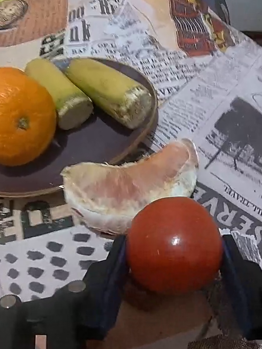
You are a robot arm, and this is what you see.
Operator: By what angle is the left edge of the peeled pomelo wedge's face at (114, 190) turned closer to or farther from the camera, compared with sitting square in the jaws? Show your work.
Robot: Normal (right, down, forward): x=0.31, y=-0.52, z=-0.79
Line between the fingertips: x=0.99, y=0.00, z=-0.17
Result: 26 deg closer
